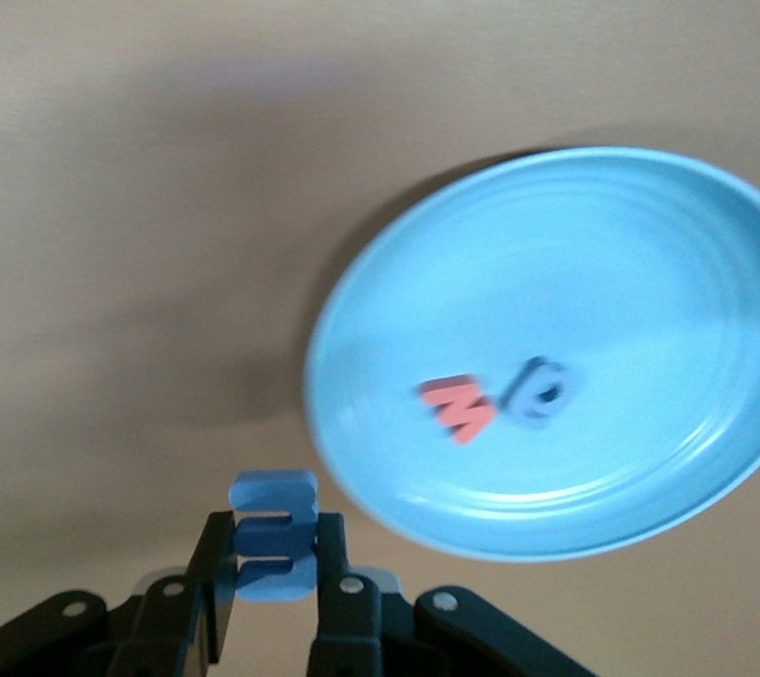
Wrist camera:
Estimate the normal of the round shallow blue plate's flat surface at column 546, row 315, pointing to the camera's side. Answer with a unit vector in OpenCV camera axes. [0.02, 0.47, -0.88]
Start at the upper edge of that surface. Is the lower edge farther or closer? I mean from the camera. farther
